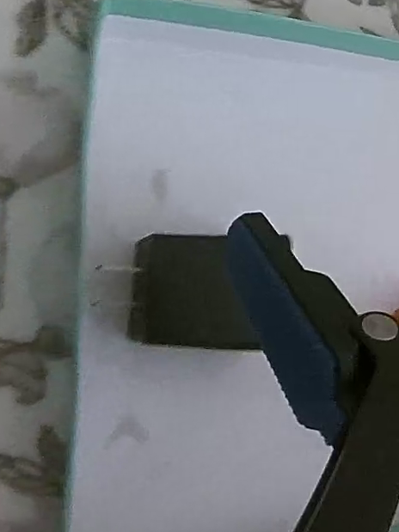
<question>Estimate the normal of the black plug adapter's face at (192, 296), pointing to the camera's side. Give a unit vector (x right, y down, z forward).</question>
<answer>(0.33, -0.06, -0.94)</answer>
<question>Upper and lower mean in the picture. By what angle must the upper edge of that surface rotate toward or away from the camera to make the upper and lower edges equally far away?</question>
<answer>0 deg.</answer>
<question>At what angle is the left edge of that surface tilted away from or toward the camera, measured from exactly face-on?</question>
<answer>Toward the camera by 19 deg.</answer>
